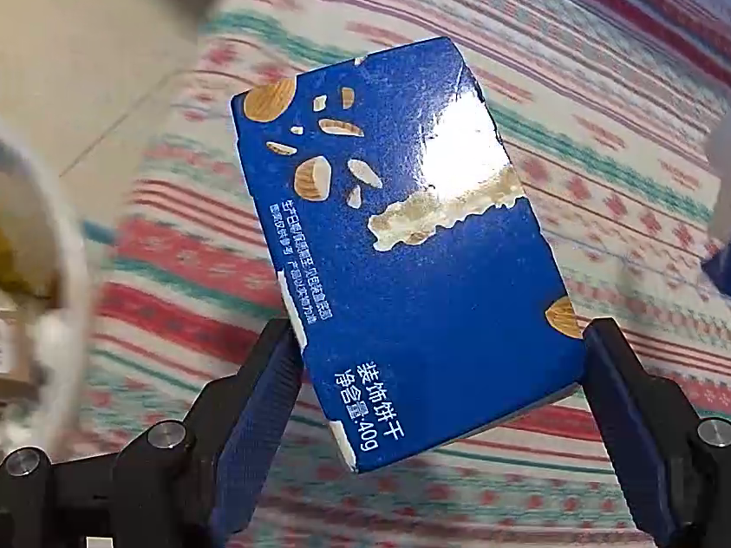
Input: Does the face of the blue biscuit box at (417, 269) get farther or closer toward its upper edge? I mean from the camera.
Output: farther
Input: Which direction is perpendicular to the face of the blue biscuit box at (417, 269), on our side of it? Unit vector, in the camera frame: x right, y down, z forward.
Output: (0.00, -0.20, -0.98)
